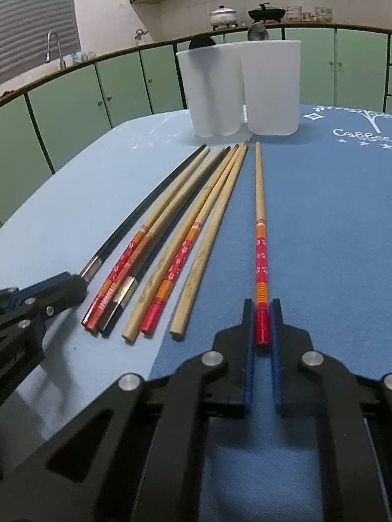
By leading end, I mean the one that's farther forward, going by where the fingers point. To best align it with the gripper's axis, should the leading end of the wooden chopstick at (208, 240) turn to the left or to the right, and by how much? Turn it left by 8 degrees.
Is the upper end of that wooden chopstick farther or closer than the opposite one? Farther.
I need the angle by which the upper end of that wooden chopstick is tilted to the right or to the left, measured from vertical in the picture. Right by 20 degrees.
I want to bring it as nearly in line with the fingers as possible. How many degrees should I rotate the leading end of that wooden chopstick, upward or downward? Turn it down by 29 degrees.
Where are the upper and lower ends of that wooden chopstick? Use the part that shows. (246, 143) and (174, 337)
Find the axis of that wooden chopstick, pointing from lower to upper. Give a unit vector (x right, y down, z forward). (0.28, -0.74, 0.62)
